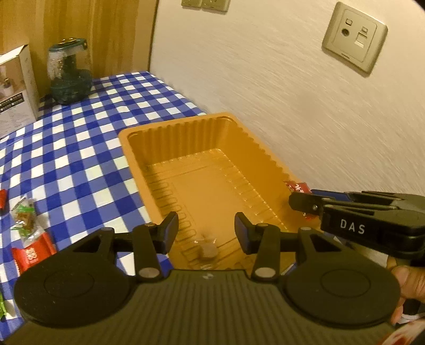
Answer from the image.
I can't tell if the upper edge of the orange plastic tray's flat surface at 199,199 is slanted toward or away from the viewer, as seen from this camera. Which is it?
away
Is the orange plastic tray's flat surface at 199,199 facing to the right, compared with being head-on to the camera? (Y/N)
Y
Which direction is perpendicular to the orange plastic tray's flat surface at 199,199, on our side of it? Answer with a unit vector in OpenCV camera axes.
[0.21, -0.67, -0.72]
